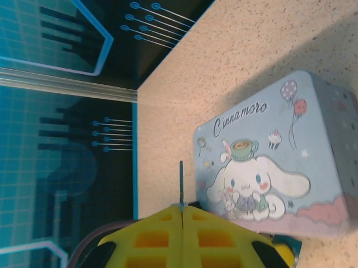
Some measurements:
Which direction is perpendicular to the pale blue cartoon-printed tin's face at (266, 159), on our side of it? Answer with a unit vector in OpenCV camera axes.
(-0.87, -0.09, -0.48)
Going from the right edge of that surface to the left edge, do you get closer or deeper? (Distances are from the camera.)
deeper
